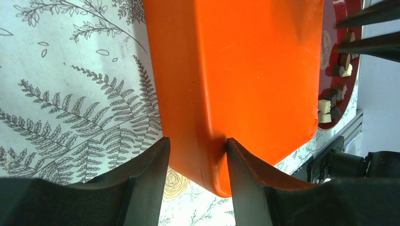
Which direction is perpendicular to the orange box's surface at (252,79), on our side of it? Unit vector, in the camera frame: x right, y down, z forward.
x=0.62, y=0.10, z=-0.77
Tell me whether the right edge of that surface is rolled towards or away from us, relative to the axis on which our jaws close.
away
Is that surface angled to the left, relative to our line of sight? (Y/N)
N
